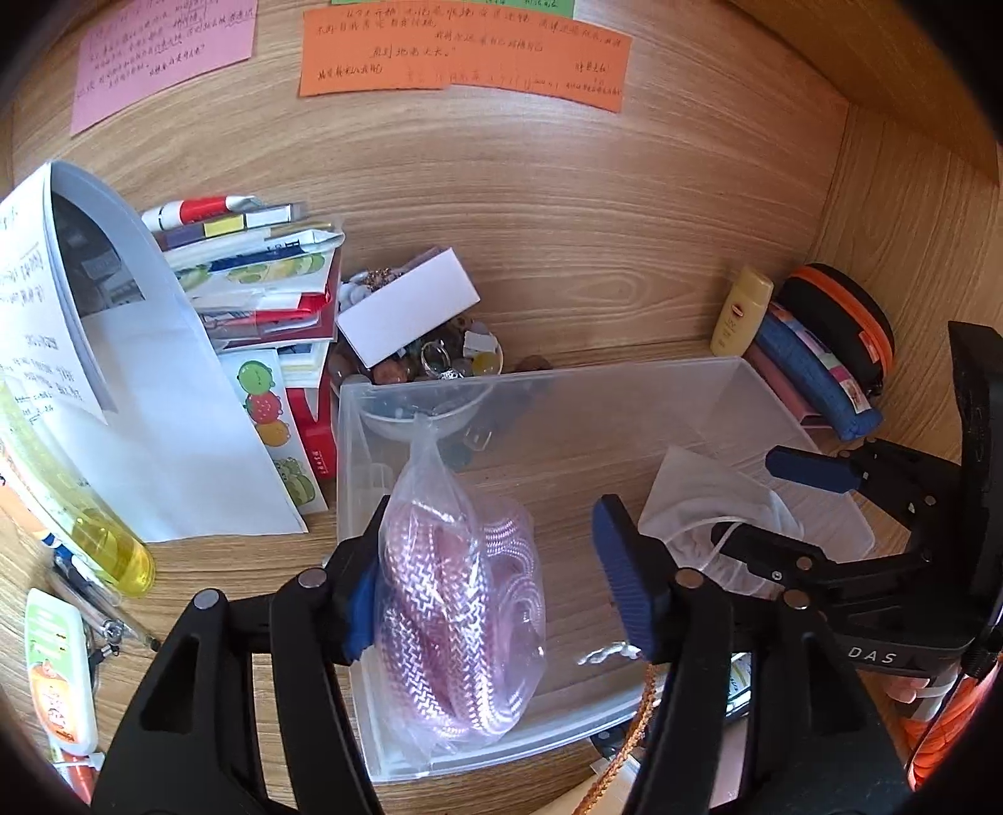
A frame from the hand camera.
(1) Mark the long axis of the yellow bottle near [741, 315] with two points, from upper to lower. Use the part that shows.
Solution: [759, 271] and [721, 358]
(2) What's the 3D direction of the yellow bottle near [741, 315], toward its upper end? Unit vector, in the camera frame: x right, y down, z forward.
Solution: x=0.09, y=-0.72, z=-0.68
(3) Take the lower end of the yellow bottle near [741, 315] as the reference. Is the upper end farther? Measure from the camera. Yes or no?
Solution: No
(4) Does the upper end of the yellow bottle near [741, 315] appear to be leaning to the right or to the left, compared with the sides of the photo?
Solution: Right
